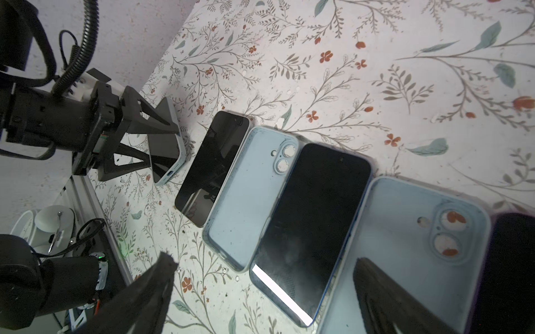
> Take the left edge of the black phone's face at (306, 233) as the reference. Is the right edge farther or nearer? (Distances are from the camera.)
nearer
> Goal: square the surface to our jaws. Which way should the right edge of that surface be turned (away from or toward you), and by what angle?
turn it away from me by 27°
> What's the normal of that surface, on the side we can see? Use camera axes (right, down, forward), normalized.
x=-0.44, y=-0.28, z=-0.85
